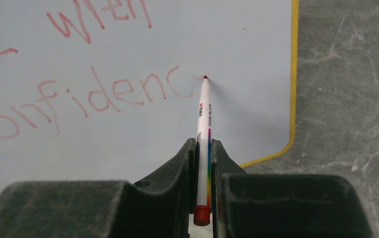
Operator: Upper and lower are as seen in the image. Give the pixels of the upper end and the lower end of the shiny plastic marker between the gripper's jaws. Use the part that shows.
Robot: <205, 76> and <203, 225>
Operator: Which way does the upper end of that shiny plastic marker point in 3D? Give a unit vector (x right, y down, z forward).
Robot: (0.06, -0.65, 0.76)
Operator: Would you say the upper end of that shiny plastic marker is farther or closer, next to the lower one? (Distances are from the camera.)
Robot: farther
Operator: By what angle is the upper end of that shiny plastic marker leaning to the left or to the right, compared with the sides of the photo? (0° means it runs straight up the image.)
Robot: 1° right
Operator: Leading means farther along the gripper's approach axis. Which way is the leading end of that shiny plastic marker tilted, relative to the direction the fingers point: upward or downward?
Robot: down
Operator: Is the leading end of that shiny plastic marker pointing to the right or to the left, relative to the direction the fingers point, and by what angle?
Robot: 2° left
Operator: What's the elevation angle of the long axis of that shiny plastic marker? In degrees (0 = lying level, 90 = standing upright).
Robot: 32°
